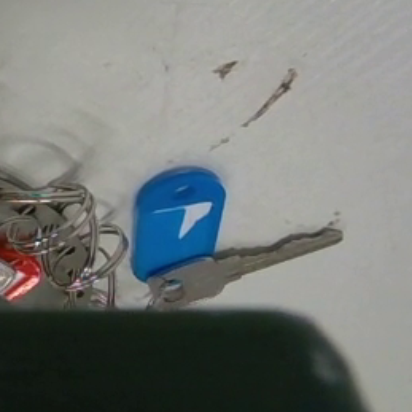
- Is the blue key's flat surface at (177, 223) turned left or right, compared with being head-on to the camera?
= Right.
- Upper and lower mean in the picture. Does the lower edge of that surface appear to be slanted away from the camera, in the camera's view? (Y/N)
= Y
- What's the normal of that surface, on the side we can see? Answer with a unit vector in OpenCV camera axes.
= (0.39, 0.72, -0.58)
